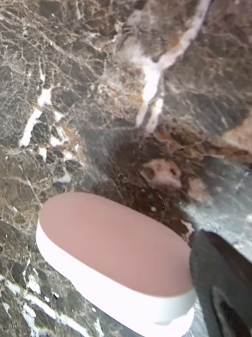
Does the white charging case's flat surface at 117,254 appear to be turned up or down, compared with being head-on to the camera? up
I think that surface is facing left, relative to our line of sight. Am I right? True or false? false
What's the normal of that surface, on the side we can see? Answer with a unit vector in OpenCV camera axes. [0.18, -0.88, -0.44]
